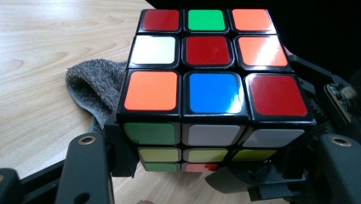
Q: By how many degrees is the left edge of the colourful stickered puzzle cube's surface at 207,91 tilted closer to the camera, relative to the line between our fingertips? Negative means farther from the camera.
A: -1
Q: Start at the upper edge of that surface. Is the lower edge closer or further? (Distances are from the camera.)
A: closer
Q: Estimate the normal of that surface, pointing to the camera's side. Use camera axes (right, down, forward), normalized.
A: x=-0.01, y=-0.50, z=-0.87
